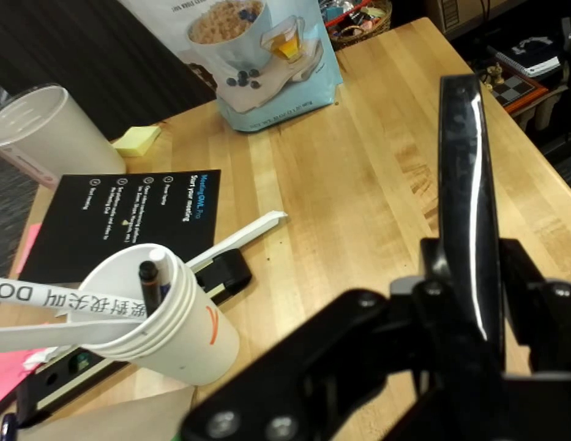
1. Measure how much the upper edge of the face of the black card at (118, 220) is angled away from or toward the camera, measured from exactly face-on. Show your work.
Normal (right, down, forward): x=-0.07, y=-0.66, z=-0.75
Result: away by 44°
